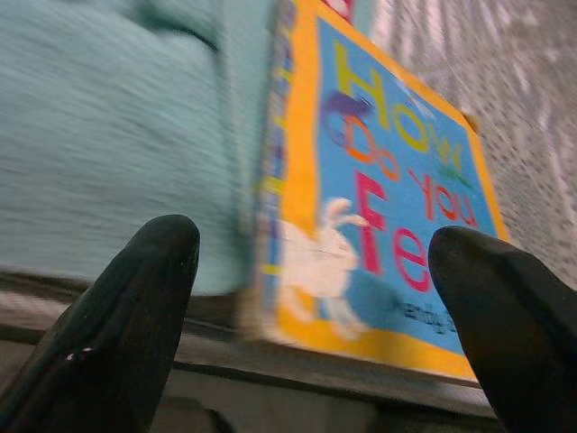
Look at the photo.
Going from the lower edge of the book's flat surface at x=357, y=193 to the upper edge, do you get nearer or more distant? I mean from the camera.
More distant
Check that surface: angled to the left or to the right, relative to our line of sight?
To the right
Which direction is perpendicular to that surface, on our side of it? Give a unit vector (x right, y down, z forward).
(0.57, -0.37, -0.73)
